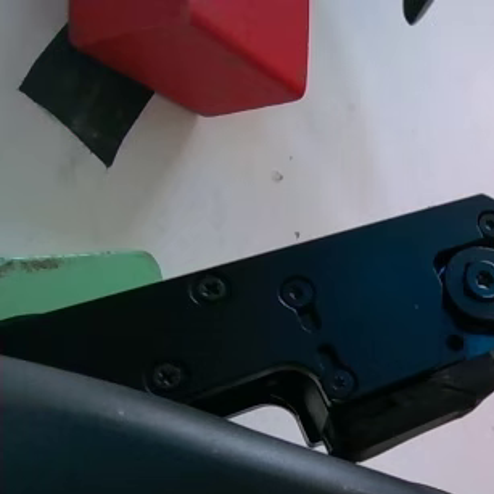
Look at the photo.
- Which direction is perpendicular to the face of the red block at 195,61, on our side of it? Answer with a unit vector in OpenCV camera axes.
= (-0.09, 0.97, -0.22)
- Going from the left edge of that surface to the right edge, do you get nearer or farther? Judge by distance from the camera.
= Nearer
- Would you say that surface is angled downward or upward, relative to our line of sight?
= Down
